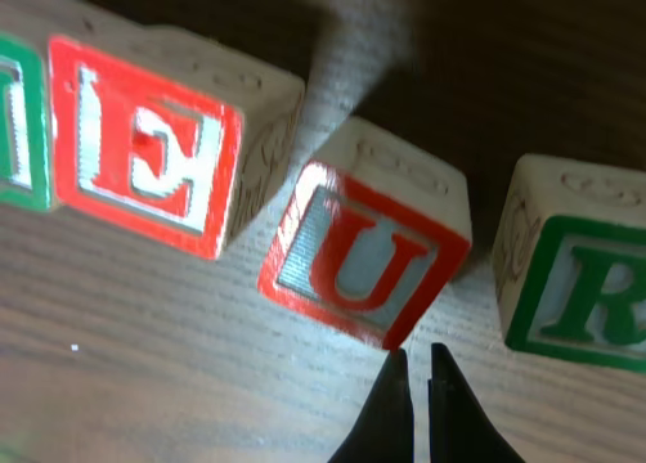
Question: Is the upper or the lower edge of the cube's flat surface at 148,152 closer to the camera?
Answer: Upper

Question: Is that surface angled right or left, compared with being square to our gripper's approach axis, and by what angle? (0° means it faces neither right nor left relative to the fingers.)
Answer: 4° left

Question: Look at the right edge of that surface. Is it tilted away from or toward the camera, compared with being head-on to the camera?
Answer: Toward

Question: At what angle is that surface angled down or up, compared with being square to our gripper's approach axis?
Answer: 1° down

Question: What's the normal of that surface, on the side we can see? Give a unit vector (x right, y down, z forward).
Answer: [-0.25, 0.44, -0.86]

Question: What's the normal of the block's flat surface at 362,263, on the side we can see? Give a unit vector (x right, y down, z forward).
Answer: [-0.27, 0.42, -0.87]

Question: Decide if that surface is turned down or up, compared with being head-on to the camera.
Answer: Down

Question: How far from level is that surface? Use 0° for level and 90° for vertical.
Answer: 2°

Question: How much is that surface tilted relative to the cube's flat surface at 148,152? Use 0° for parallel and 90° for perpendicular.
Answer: 1°

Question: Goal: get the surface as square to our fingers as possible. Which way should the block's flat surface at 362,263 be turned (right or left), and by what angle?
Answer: Turn it 5° right

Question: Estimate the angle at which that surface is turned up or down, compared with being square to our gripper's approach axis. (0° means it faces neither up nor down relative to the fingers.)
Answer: 0°

